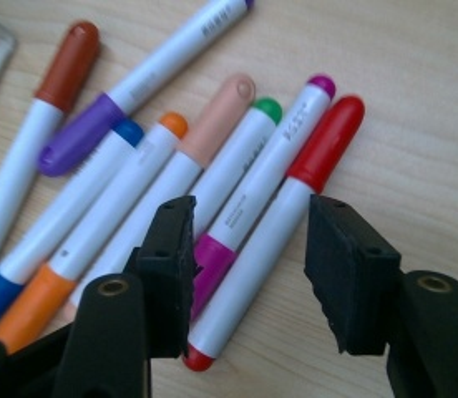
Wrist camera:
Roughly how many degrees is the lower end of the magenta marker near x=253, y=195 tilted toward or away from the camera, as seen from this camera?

9° toward the camera

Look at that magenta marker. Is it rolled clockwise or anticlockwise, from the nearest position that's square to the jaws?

clockwise

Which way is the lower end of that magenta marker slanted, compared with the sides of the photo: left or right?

left

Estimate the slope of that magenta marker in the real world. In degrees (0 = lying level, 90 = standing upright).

0°

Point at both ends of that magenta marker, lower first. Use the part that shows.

x=182, y=310 and x=326, y=76

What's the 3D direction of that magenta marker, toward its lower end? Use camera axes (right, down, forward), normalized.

x=-0.52, y=0.85, z=-0.10

